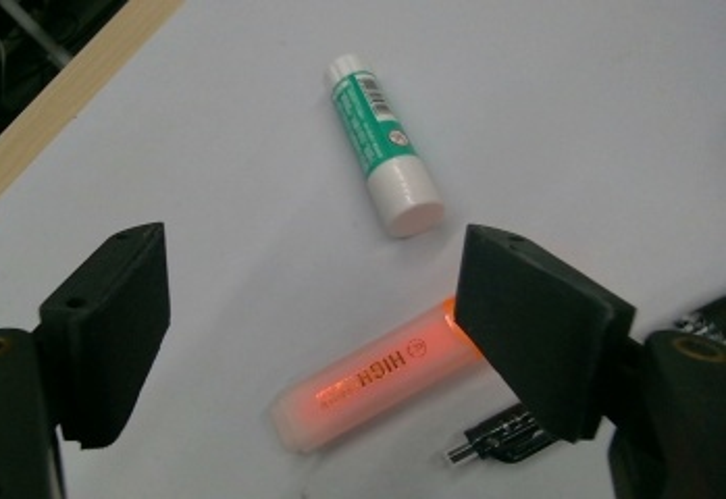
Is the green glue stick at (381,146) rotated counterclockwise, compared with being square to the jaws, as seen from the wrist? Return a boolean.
true
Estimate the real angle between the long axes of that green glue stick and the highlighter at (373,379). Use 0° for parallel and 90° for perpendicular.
80 degrees
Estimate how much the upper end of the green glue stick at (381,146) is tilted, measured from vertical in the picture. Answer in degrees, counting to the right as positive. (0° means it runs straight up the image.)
-26
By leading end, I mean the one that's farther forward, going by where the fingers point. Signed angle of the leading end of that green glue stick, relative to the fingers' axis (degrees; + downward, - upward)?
-44
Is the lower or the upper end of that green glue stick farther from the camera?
the upper end
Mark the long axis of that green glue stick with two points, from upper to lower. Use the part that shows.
(337,58) and (422,231)
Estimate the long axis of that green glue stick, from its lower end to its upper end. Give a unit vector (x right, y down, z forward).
[-0.34, -0.85, 0.41]
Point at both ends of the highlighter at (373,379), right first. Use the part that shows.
(470,325) and (277,432)
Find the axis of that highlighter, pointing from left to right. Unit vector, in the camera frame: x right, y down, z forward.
[0.86, -0.51, 0.07]
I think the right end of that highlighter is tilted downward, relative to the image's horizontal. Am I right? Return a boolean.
false
